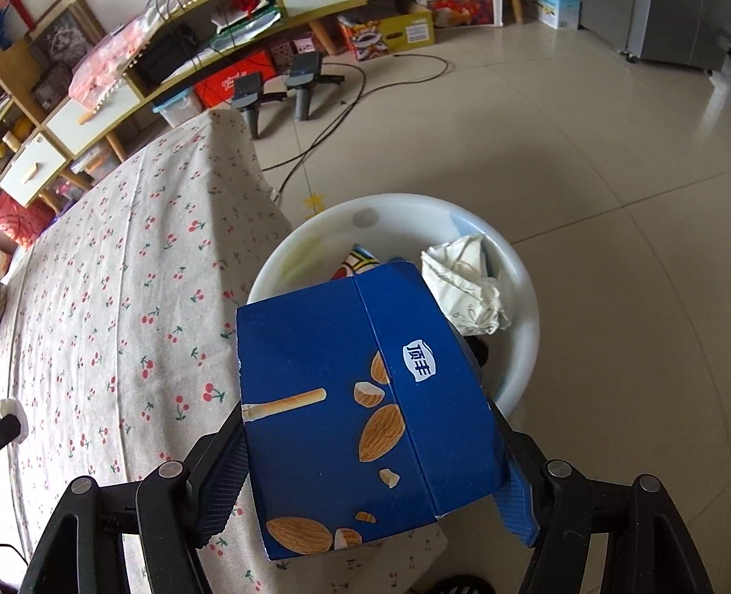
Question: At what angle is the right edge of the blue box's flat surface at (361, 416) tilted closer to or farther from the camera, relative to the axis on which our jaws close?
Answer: Closer to the camera by 4 degrees

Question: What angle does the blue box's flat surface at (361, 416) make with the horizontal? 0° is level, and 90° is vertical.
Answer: 14 degrees

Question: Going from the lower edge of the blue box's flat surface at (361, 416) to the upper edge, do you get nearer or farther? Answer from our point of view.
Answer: Farther

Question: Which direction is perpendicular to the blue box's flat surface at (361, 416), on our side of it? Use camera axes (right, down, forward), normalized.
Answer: x=-0.07, y=-0.59, z=-0.80

